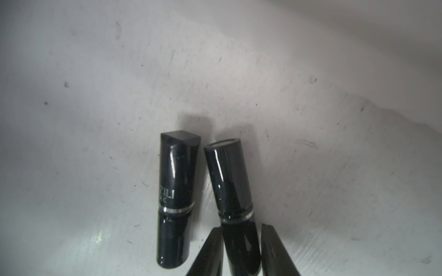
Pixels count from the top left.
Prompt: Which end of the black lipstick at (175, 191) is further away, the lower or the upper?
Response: The lower end.

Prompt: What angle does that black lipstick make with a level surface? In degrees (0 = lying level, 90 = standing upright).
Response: 2 degrees.

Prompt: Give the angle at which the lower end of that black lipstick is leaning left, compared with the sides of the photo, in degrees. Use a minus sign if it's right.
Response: 3

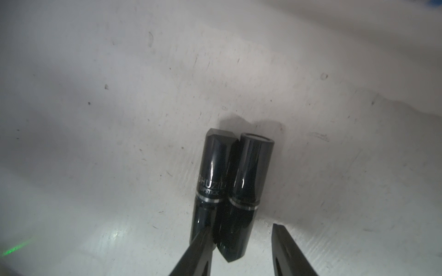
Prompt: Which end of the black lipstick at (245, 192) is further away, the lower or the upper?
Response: The lower end.

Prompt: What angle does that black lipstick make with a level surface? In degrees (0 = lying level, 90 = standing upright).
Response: 3 degrees.

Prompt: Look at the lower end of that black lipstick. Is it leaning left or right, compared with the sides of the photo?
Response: Left.

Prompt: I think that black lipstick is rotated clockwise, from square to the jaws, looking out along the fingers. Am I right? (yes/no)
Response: Yes.

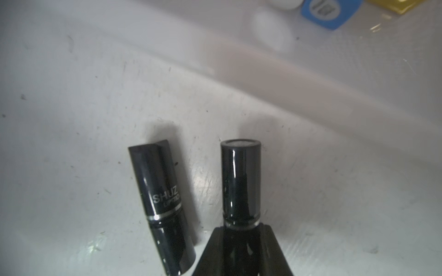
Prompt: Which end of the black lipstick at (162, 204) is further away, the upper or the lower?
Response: The lower end.

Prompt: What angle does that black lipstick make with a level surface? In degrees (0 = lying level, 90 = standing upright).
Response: 2 degrees.

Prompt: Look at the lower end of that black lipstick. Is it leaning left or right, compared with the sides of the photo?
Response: Right.

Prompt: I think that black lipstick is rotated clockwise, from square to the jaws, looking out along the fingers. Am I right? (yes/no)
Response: No.

